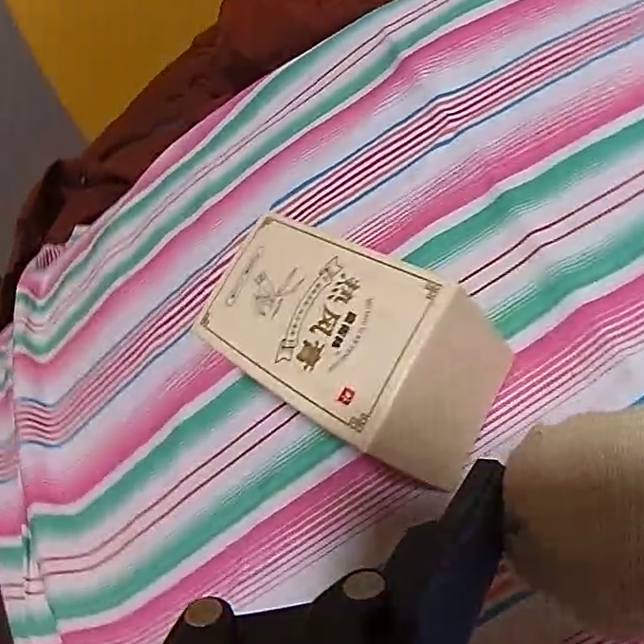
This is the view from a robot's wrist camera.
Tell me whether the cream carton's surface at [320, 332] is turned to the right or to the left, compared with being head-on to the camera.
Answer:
To the left
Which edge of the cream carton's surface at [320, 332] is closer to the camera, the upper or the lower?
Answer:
The lower edge
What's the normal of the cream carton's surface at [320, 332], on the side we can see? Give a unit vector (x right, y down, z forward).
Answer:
x=-0.57, y=-0.43, z=-0.70
